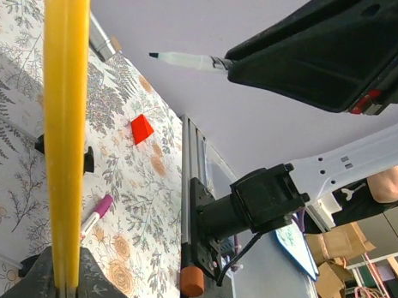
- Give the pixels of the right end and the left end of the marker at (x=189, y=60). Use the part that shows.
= (x=232, y=67) and (x=148, y=54)
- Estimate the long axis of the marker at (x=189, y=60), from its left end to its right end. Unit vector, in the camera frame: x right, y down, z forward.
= (0.96, 0.19, 0.22)
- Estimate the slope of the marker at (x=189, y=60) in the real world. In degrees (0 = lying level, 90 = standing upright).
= 39°.
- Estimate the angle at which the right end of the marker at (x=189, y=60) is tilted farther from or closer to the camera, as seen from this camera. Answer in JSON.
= {"direction": "farther", "degrees": 9}
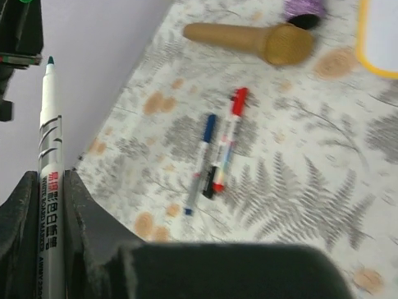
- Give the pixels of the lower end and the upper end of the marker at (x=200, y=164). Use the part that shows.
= (x=188, y=215) and (x=211, y=114)
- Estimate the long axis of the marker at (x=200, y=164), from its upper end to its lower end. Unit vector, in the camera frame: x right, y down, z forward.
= (-0.21, 0.94, -0.26)
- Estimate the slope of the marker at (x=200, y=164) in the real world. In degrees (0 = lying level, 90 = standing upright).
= 4°.
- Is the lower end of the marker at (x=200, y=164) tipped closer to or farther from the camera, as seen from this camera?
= Closer.
